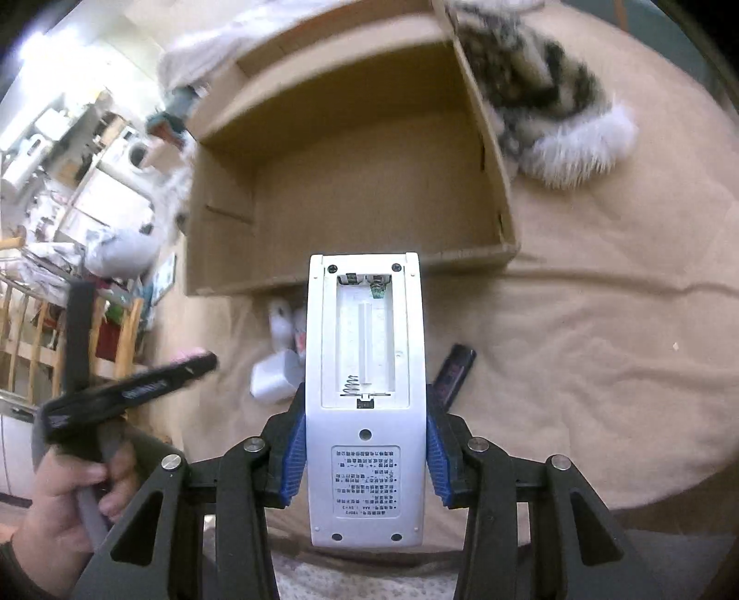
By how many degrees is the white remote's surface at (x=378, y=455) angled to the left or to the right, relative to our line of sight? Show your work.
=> Normal (right, down, forward): [-0.03, -0.33, -0.94]
Result: 0°
